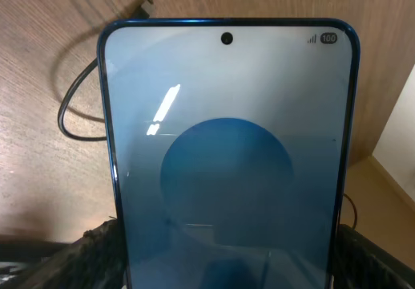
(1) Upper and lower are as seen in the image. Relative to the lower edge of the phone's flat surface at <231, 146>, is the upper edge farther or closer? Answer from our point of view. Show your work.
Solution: Normal (right, down, forward): [-0.14, 0.27, -0.95]
Result: closer
